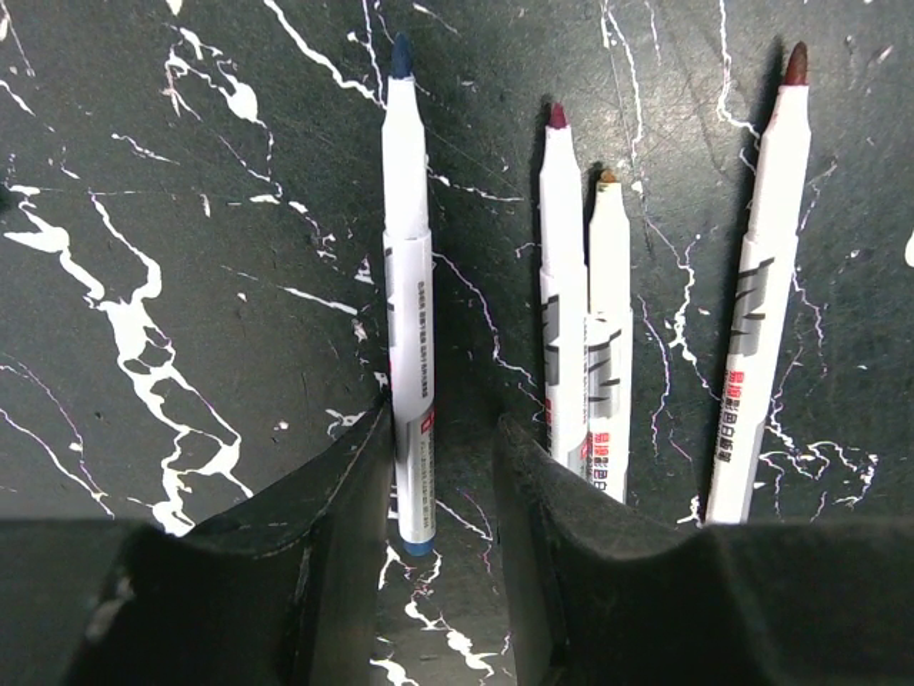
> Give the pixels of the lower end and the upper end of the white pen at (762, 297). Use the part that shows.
(724, 525) and (804, 42)
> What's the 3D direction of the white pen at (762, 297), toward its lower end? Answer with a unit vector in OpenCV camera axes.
(0.13, 0.85, 0.51)
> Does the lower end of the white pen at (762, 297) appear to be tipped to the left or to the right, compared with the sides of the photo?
Left.
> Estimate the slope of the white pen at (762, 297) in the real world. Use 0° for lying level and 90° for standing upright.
2 degrees.
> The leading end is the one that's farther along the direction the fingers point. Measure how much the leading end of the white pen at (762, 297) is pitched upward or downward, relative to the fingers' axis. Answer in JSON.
{"direction": "up", "degrees": 71}
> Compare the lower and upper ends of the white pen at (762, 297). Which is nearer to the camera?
Upper.
